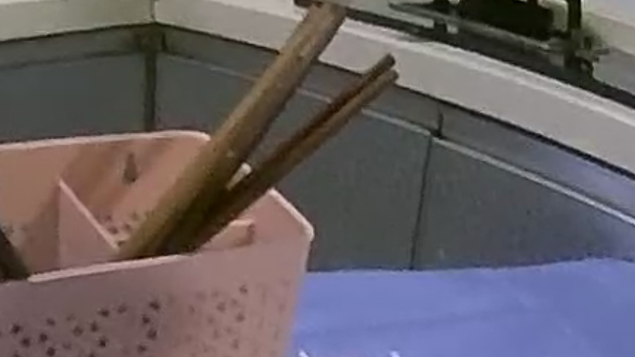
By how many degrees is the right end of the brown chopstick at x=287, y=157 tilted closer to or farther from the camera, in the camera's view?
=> 2° closer
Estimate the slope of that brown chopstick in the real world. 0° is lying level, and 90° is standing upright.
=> 47°
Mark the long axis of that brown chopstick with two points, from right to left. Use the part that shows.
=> x=395, y=62 and x=175, y=253
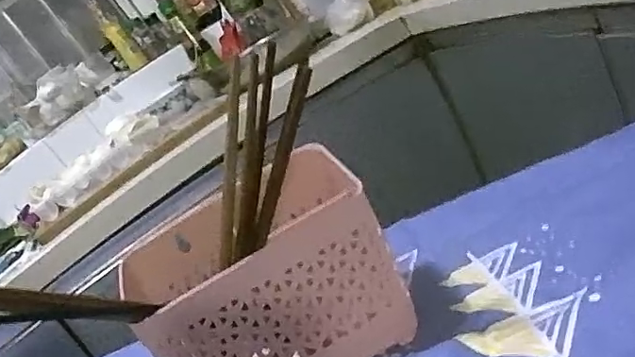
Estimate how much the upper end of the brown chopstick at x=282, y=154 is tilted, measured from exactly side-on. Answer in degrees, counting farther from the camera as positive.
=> -23
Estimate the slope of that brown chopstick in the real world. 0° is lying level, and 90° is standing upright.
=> 46°
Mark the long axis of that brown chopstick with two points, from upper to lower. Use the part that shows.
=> x=307, y=58 and x=257, y=250
